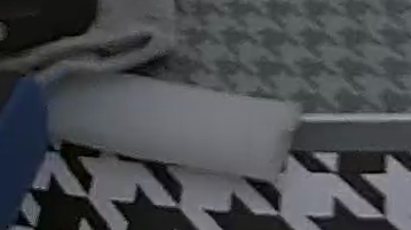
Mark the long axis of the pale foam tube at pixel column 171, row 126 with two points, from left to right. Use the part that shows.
column 47, row 99 and column 296, row 147
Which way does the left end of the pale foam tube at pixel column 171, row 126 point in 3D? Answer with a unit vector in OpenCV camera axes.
[-0.92, -0.15, 0.35]
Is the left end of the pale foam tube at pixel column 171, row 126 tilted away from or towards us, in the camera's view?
away
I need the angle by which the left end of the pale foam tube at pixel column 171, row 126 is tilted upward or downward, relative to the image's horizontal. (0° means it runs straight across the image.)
11 degrees up
